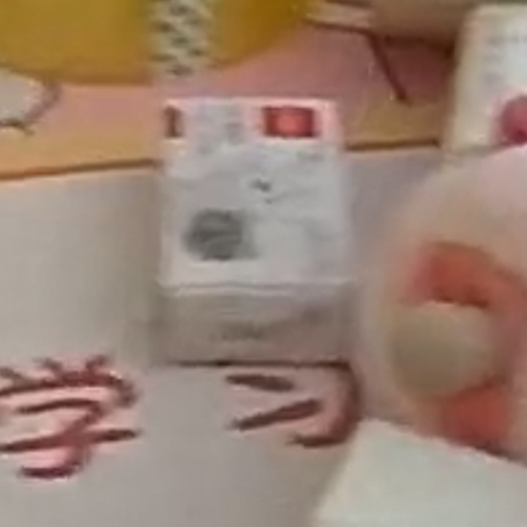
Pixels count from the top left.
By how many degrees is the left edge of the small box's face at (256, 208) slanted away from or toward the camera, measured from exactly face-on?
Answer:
2° toward the camera
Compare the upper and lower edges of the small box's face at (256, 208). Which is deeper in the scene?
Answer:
the upper edge
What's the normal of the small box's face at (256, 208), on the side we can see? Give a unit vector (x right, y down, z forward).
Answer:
[0.03, -0.78, -0.63]
